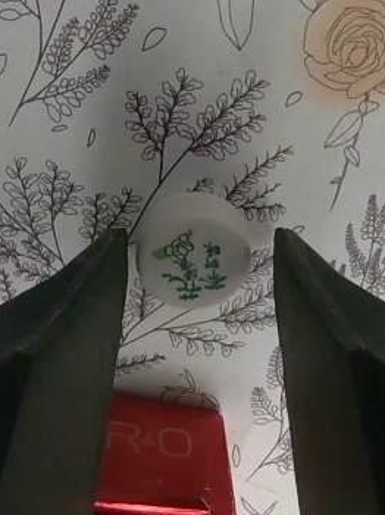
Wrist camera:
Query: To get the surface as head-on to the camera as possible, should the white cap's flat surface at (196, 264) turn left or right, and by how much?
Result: Turn it left by 4°
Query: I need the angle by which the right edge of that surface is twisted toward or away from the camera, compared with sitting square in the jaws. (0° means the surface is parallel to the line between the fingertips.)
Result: Away by 4°
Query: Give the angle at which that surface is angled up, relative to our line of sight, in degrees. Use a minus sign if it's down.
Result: -35
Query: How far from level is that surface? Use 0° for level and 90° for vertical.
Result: 2°
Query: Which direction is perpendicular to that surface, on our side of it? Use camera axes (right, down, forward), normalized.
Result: (0.05, 0.57, -0.82)
